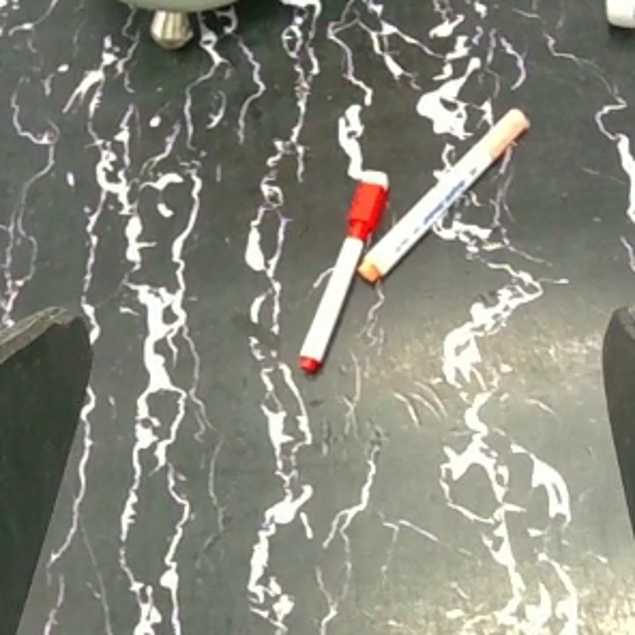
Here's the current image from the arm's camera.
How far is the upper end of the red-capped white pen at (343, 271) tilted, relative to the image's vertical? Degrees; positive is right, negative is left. 21
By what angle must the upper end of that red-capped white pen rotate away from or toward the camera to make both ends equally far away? Turn it toward the camera by 23°
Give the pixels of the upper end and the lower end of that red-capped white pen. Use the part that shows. (380, 173) and (306, 371)
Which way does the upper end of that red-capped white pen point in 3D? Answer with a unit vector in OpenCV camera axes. (0.33, -0.88, 0.33)
